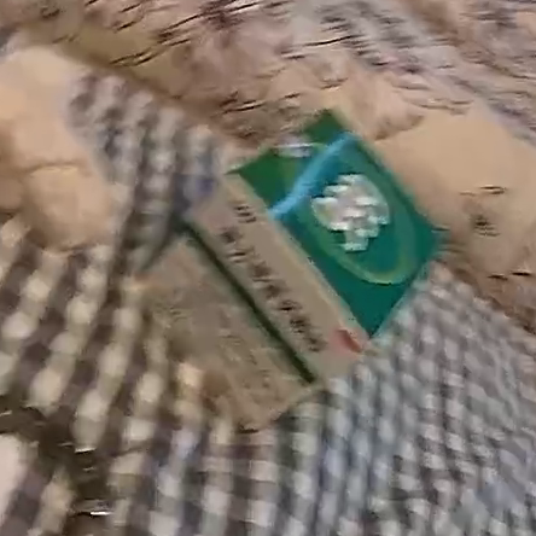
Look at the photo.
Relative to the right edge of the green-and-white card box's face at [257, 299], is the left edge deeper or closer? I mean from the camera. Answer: deeper
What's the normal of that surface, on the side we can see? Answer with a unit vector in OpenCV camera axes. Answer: x=-0.47, y=0.39, z=-0.79
